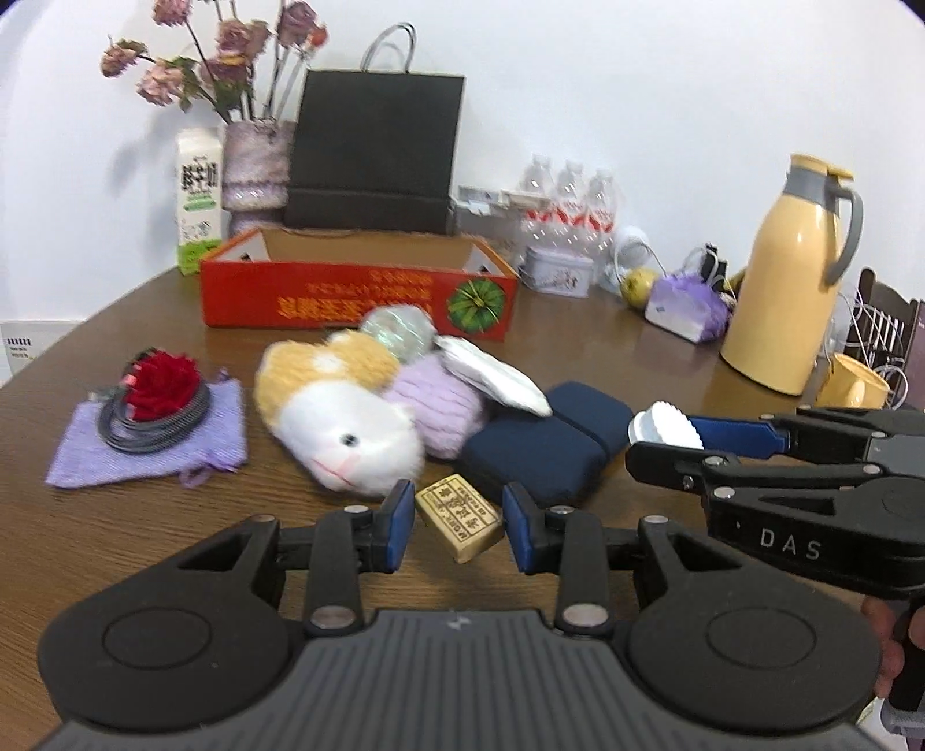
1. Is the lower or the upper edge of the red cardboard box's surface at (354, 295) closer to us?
Upper.
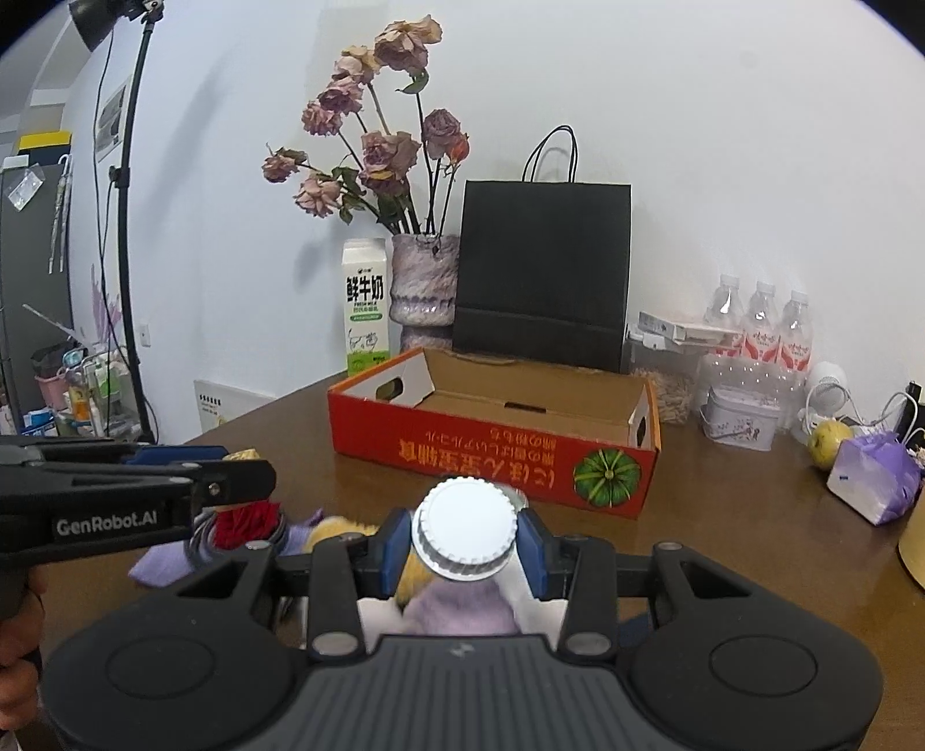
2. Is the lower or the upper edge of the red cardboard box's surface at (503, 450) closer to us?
Upper.
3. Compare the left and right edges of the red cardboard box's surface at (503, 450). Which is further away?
Left.
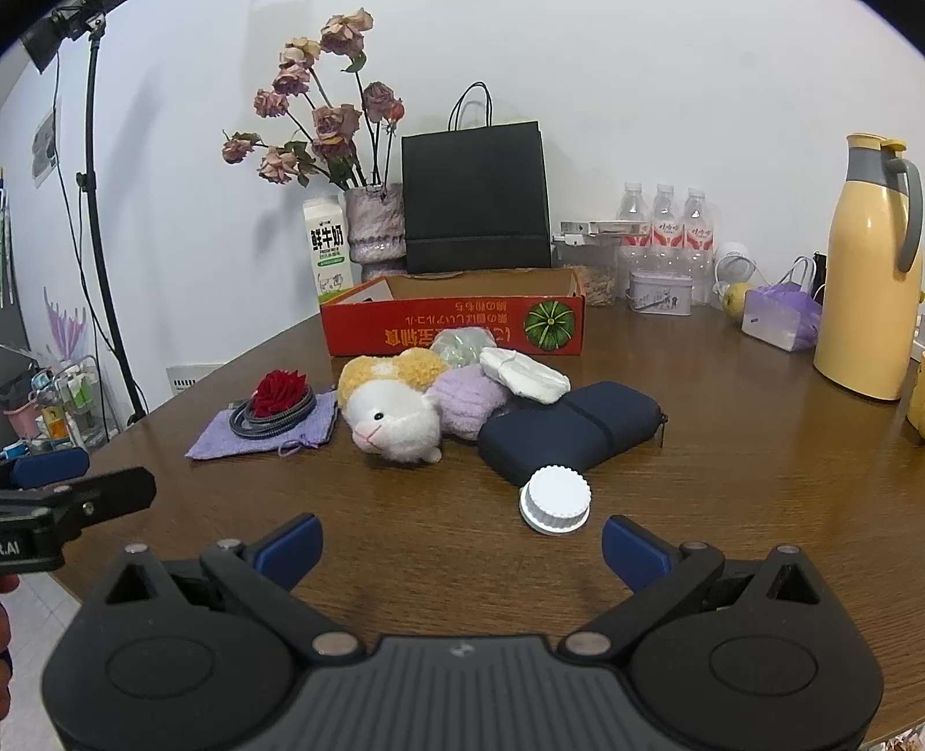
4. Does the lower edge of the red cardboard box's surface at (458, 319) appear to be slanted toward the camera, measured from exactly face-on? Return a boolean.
False
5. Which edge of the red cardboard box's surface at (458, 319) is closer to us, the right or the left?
Right.
